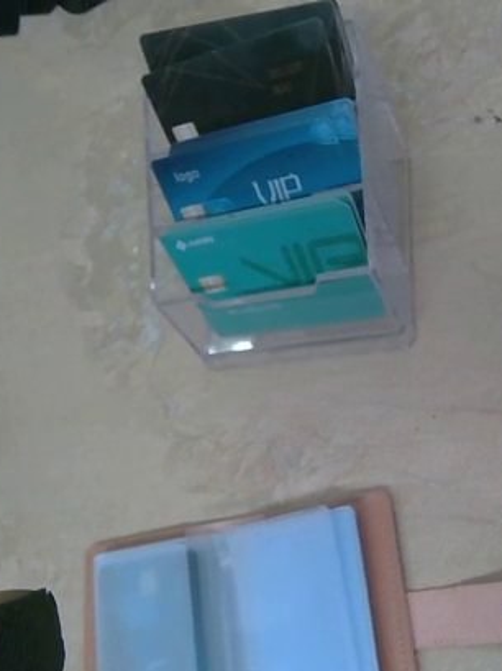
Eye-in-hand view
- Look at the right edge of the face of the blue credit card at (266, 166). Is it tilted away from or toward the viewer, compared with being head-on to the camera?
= Toward
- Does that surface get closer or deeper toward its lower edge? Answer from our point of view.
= Deeper
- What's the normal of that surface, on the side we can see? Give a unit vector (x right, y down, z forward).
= x=-0.37, y=0.45, z=-0.81
